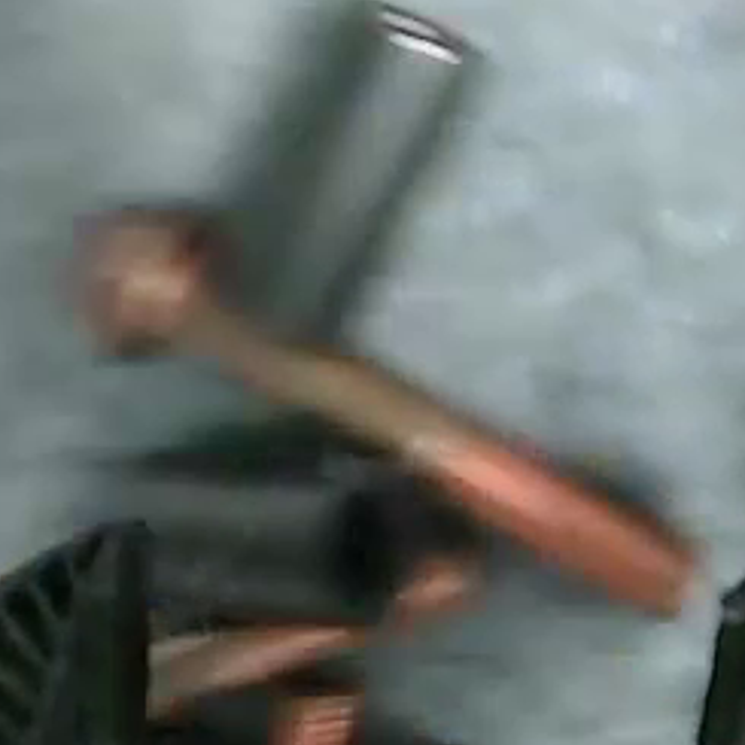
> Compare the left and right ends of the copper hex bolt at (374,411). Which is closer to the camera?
Right.
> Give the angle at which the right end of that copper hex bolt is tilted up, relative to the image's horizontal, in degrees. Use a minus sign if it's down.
-29
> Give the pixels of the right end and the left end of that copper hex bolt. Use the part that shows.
(687,587) and (79,246)
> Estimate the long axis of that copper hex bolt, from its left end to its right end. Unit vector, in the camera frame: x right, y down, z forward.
[0.85, 0.47, -0.23]
